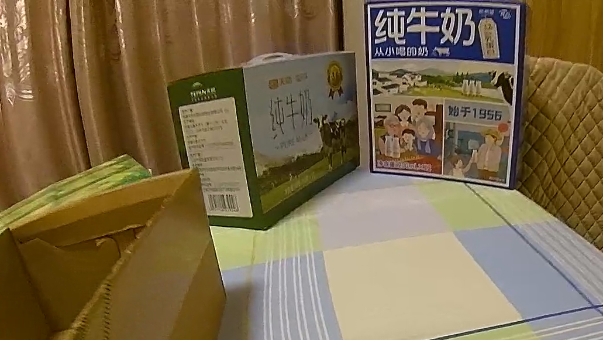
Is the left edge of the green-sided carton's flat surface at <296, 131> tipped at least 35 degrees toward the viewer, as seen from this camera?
Yes.
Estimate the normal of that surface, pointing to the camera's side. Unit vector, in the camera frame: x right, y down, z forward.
[0.84, 0.04, -0.54]
